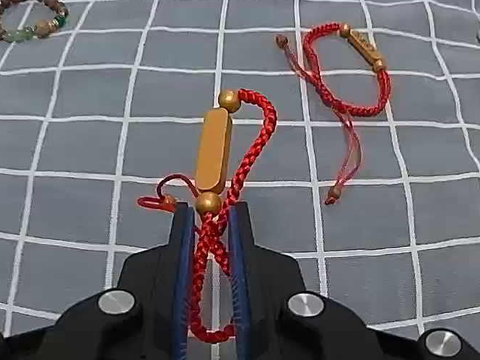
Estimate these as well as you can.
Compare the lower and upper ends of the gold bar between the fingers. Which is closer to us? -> the lower end
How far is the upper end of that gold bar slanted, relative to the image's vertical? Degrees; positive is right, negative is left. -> 8
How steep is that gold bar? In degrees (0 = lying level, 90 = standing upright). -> 6 degrees
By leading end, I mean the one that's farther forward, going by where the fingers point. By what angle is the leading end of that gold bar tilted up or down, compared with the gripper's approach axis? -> 33 degrees up
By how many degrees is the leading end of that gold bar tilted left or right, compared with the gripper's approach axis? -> 8 degrees right
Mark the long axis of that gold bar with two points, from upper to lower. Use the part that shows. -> (220, 107) and (208, 192)
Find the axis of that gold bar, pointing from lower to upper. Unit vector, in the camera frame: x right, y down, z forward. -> [0.08, -0.83, 0.55]
